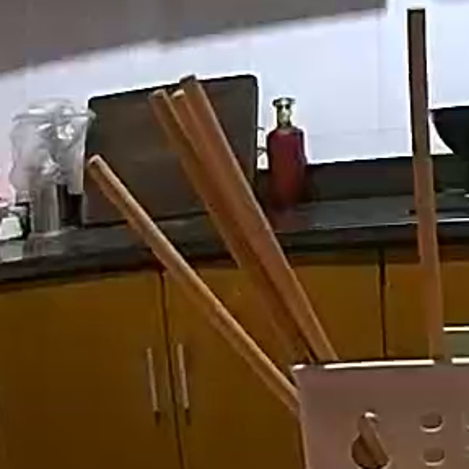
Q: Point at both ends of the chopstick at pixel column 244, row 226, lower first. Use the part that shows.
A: column 326, row 365 and column 167, row 85
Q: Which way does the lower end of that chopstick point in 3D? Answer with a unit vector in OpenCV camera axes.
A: (0.51, 0.85, 0.15)
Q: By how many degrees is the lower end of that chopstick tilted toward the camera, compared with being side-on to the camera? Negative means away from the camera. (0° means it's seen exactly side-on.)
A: -9
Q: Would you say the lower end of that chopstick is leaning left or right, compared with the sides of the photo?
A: Right
